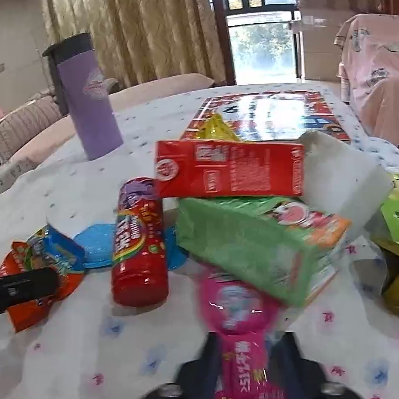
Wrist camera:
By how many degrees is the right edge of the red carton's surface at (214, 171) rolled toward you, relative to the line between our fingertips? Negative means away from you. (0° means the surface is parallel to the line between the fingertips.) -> -20
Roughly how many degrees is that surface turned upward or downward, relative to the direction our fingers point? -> 4° down
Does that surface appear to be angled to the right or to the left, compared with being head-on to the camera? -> Right
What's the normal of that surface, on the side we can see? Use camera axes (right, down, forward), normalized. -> [0.17, 0.05, -0.98]
